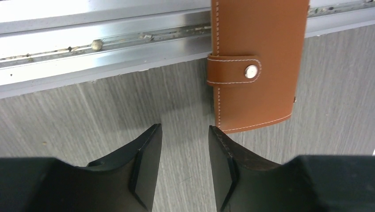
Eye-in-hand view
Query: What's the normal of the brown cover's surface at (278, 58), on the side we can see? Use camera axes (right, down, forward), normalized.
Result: x=0.27, y=0.38, z=-0.89
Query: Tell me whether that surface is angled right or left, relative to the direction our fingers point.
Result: Right.
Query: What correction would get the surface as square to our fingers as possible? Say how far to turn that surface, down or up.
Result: Turn it 27 degrees down.
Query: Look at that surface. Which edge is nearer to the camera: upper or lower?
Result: The upper edge.
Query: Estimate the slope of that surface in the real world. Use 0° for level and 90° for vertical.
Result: 2 degrees.
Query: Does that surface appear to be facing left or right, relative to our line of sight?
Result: Right.
